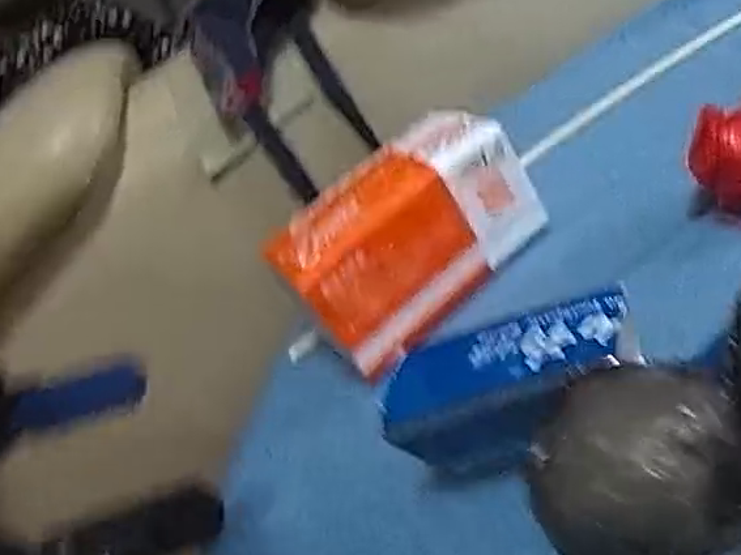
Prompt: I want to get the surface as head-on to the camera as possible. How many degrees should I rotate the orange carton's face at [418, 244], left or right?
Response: Turn it 24 deg left.

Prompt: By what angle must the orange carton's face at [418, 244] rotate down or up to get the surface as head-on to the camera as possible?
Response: Turn it 12 deg up.

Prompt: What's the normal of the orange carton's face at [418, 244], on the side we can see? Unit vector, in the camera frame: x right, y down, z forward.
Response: (0.35, 0.22, -0.91)

